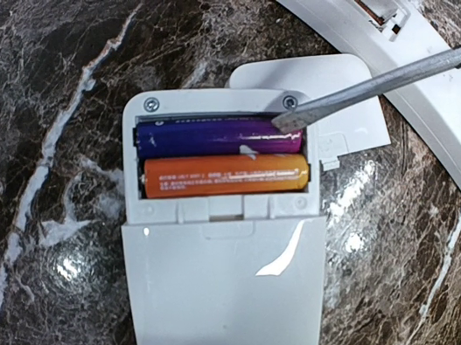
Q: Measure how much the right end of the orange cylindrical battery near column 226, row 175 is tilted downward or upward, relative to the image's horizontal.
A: 2 degrees up
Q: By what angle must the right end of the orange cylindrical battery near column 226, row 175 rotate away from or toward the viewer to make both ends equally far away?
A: turn it 8 degrees toward the viewer
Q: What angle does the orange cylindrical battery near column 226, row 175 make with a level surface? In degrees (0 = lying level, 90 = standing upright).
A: 1 degree
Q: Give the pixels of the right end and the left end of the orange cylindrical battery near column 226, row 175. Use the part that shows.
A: column 308, row 173 and column 143, row 179
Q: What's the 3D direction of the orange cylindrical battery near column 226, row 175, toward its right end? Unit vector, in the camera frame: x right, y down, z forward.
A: (0.99, -0.04, 0.14)
